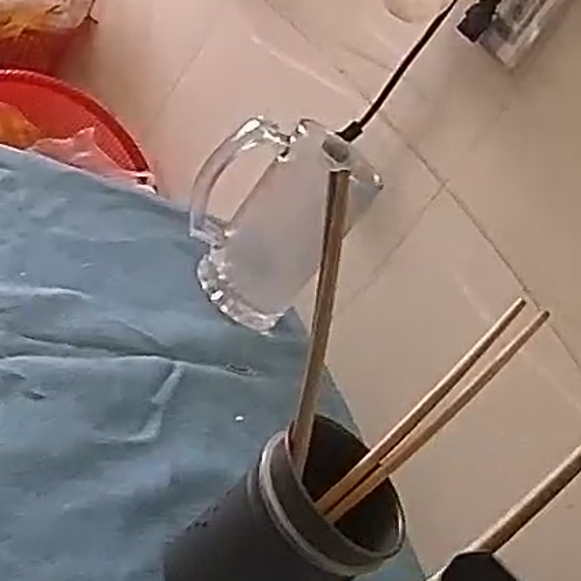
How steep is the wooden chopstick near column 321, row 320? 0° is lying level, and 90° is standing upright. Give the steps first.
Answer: Ends: upper column 340, row 164; lower column 291, row 474
Axis, lower to upper (right, down, forward): (0.15, -0.96, -0.22)
Up: (0.62, -0.69, -0.36)
Result: 57°
